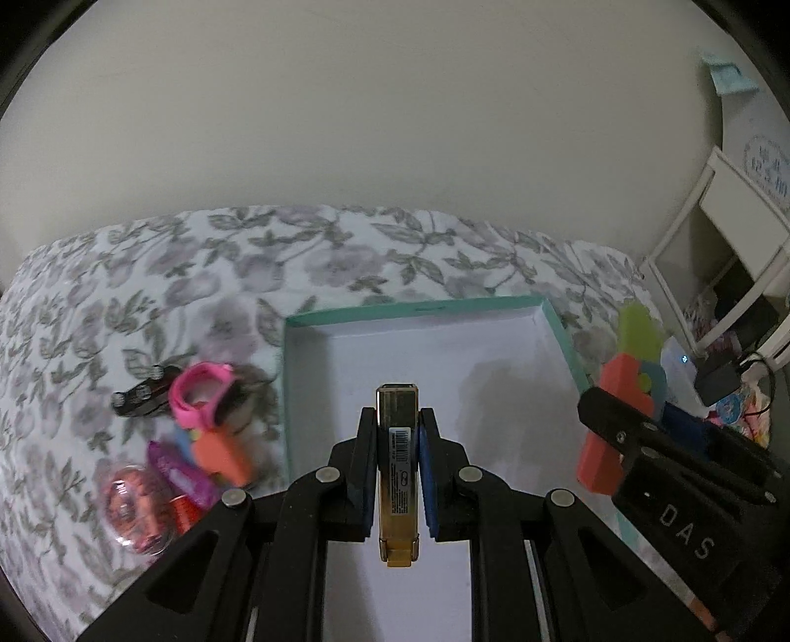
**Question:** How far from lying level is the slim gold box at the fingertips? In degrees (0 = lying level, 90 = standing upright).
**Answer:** 26 deg

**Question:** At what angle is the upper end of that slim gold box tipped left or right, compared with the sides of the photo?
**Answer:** 0 deg

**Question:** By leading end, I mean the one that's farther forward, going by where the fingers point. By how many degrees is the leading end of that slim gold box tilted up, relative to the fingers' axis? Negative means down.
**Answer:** 68

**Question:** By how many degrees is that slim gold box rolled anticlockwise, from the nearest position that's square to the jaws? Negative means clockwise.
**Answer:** 0

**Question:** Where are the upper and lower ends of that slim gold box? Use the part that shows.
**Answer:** [398, 383] and [397, 567]

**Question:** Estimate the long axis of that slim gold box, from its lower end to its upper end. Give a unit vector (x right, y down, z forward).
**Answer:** [0.00, -0.98, 0.17]

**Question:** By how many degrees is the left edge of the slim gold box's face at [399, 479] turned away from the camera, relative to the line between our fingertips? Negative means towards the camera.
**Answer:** 2

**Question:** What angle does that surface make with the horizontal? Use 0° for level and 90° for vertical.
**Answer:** 27 deg

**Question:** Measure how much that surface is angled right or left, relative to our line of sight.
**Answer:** 0 deg

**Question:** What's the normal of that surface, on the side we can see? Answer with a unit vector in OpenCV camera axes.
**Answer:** [-0.01, -0.17, -0.98]

